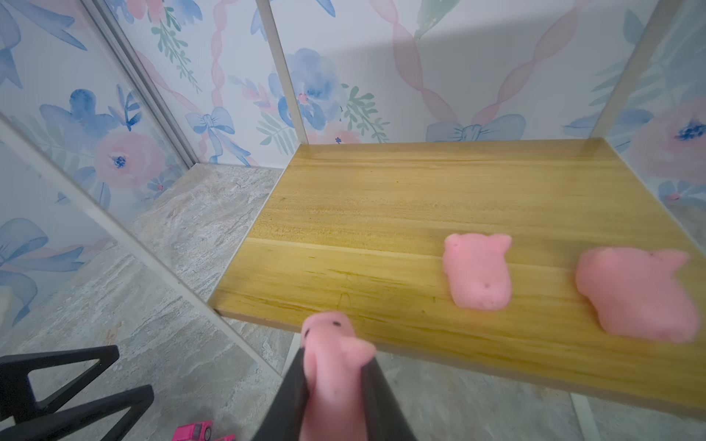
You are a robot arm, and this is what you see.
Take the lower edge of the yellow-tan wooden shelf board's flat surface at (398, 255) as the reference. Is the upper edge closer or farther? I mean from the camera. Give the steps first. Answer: Normal (right, down, forward): x=-0.11, y=-0.69, z=-0.71
Result: farther
